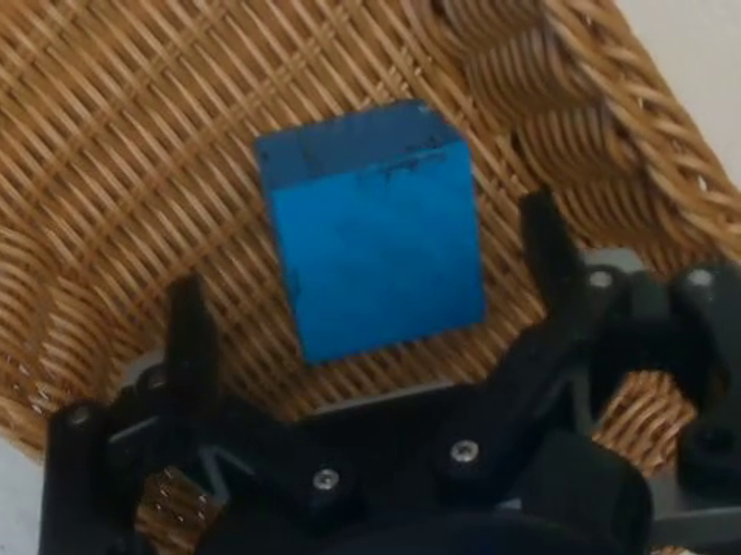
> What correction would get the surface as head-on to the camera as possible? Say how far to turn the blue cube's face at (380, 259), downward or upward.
Turn it up by 24 degrees.
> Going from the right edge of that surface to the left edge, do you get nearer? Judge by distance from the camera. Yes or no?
Yes.
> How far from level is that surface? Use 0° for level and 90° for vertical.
3 degrees.
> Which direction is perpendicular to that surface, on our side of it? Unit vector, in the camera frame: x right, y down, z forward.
x=0.16, y=0.42, z=-0.89
